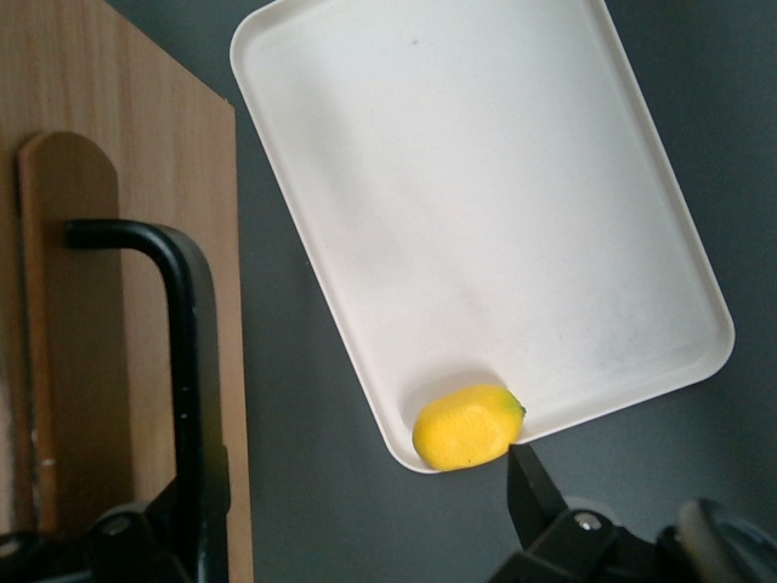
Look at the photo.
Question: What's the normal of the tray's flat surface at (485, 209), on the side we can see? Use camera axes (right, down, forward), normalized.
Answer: (-0.13, 0.07, -0.99)

